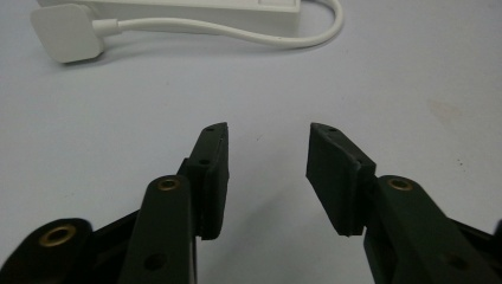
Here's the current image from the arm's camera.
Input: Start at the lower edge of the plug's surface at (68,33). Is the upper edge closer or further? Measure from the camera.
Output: closer
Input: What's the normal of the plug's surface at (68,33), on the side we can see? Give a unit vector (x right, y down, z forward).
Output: (0.21, 0.50, -0.84)
